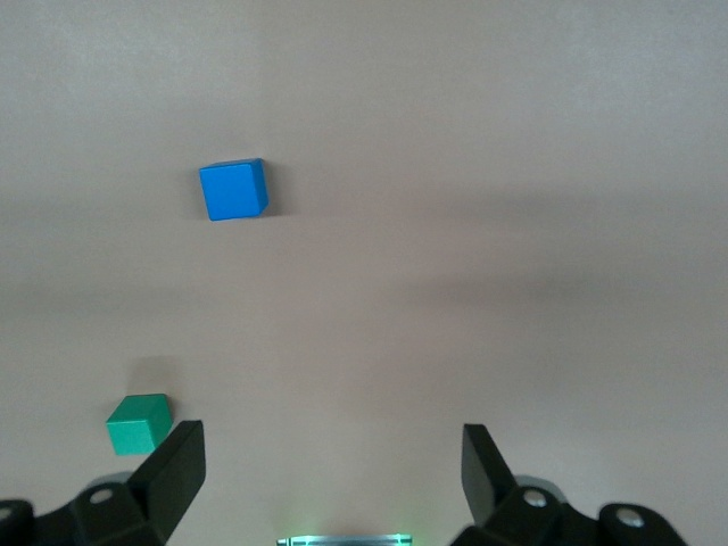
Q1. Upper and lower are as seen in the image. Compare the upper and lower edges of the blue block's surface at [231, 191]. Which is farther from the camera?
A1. The lower edge.

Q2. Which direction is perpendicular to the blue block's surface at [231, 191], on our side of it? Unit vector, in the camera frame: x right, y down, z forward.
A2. x=0.04, y=0.34, z=-0.94

